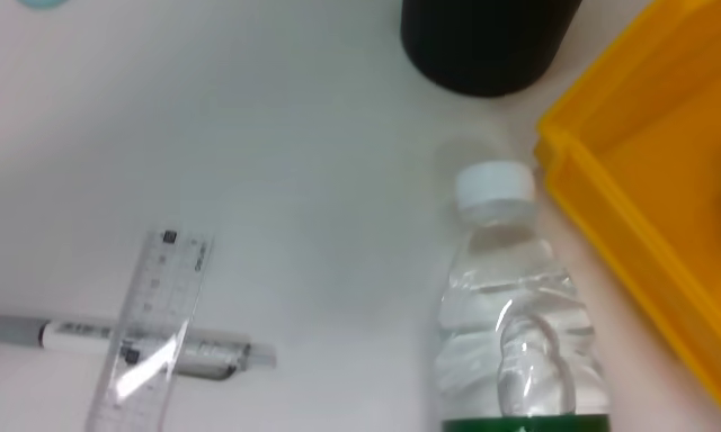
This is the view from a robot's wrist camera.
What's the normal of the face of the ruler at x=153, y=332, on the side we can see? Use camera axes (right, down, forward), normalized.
x=0.00, y=-0.30, z=-0.95

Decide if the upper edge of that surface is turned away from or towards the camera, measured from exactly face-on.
Away

